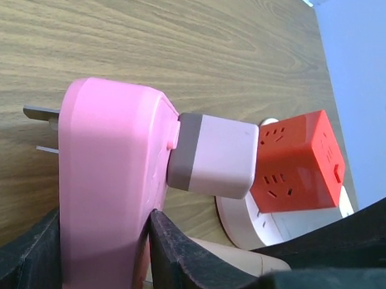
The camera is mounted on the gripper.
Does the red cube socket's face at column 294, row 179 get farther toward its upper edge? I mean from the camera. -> no
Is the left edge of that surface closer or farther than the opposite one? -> farther
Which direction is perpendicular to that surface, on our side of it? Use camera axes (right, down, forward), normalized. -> x=-0.41, y=0.49, z=-0.77
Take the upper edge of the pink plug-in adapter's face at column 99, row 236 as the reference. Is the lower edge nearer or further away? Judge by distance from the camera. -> further away
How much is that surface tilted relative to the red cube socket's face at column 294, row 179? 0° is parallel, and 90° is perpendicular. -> 29 degrees
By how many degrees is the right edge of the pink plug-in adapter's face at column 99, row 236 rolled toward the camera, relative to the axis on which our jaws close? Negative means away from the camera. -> 10
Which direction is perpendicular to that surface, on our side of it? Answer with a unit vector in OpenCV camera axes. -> x=0.02, y=0.29, z=-0.96
